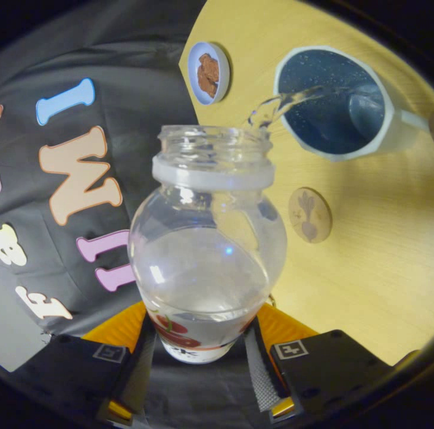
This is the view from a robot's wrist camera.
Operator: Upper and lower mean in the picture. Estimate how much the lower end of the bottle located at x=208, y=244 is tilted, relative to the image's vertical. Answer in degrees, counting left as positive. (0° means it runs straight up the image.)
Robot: 5
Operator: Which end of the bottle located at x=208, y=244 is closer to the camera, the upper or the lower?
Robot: Upper
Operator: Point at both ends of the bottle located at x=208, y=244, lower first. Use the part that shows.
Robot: x=197, y=363 and x=216, y=124
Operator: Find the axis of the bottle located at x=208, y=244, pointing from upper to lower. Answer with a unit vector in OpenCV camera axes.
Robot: x=-0.07, y=0.99, z=0.15
